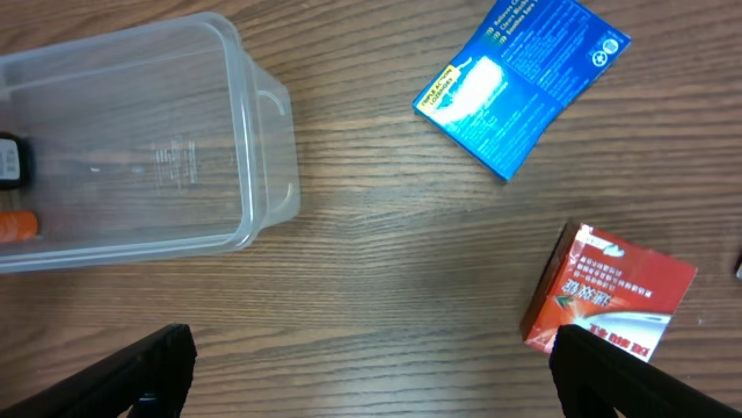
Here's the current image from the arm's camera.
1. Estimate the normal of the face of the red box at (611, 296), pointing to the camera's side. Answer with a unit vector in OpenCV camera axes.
x=-0.13, y=0.06, z=-0.99
